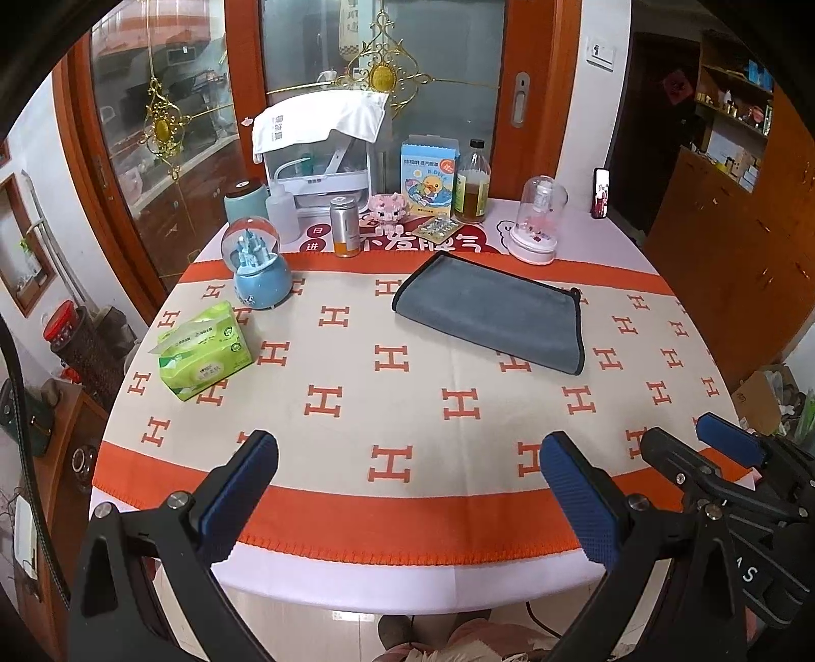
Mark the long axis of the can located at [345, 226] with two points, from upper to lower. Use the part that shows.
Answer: [342, 195] and [348, 257]
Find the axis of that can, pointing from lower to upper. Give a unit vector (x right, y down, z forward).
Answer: [0.00, -0.76, -0.65]
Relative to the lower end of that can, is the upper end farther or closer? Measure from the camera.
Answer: closer
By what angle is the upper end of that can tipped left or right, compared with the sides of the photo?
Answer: 6 degrees left
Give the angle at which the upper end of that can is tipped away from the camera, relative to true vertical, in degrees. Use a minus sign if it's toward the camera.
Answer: 8
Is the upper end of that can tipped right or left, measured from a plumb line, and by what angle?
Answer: 0 degrees
